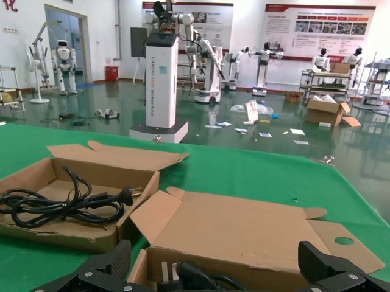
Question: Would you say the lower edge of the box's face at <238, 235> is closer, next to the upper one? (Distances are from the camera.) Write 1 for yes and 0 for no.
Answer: 1

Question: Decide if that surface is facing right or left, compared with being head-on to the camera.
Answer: Right

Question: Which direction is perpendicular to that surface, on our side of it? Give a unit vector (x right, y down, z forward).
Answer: (0.08, -0.99, -0.15)

